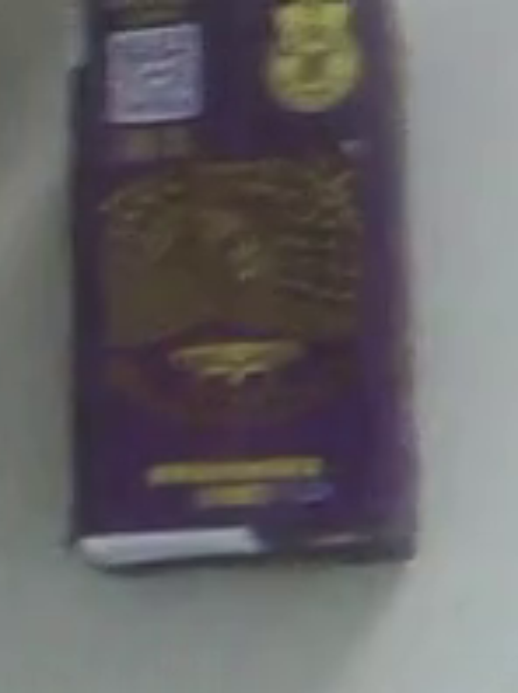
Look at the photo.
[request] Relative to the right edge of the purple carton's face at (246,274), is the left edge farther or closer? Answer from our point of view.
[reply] Farther.
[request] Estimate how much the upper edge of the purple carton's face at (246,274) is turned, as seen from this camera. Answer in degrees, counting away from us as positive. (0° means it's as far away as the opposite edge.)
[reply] 17
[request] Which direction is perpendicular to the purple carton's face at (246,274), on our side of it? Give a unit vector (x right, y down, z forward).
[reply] (-0.22, -0.25, -0.94)
